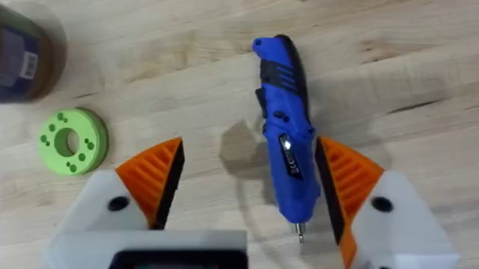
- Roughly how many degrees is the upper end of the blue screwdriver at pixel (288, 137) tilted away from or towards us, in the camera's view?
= 2° away from us.
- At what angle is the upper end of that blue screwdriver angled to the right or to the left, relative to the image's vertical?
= 7° to the left.
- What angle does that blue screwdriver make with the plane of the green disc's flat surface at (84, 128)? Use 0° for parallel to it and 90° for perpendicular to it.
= 3°.
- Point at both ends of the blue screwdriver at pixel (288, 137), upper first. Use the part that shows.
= (276, 34) and (301, 242)
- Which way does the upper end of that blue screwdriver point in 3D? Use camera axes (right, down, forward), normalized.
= (-0.10, -0.99, 0.06)
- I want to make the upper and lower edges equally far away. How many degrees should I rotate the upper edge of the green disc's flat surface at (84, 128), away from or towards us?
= 0°.
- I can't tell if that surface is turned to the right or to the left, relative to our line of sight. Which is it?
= To the left.
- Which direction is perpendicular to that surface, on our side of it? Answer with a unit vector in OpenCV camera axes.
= (-0.17, 0.02, -0.98)
